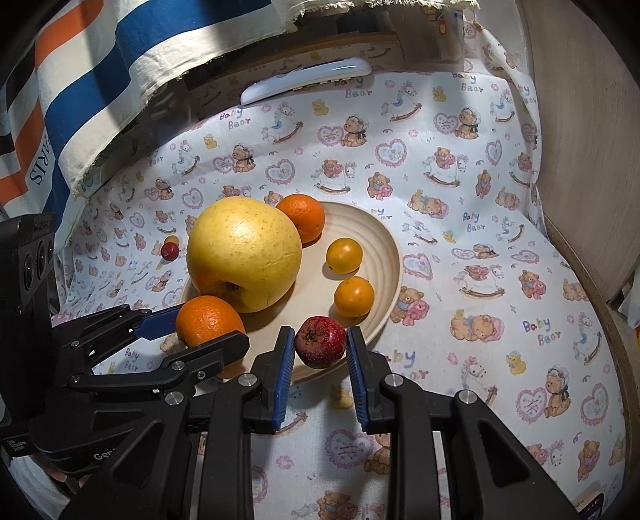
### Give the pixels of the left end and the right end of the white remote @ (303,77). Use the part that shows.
(239,99) and (370,64)

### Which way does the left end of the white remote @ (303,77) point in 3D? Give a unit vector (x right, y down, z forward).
x=-0.95, y=0.06, z=0.30

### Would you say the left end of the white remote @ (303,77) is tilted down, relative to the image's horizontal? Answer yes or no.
Yes.

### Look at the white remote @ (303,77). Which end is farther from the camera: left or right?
Left.

